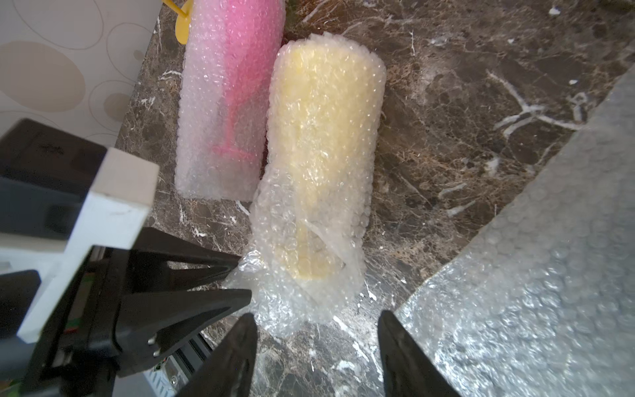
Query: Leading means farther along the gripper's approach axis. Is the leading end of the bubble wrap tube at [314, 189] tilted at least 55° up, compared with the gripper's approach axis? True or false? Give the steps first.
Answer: Ends: upper [335, 34]; lower [294, 338]
Axis, lower to upper (right, down, forward): x=0.14, y=-0.99, z=-0.05
Fingers: x=0.00, y=-0.45, z=0.89
Result: true
